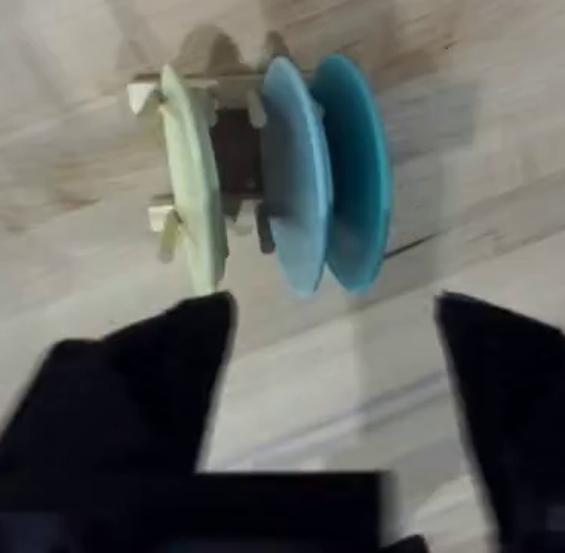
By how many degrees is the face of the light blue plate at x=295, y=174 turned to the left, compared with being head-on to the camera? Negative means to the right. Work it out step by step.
Normal (right, down, forward): [-0.96, 0.16, -0.22]
Result: 74
